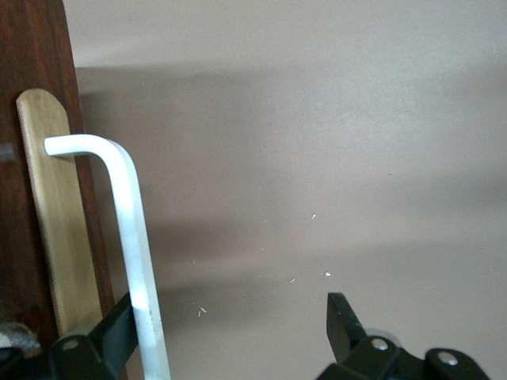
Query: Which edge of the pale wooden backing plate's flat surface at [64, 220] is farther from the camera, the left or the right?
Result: the right edge
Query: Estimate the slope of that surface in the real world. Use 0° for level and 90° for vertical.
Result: 73°
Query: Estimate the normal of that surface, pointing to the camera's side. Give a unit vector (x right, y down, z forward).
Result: x=0.93, y=-0.16, z=-0.33
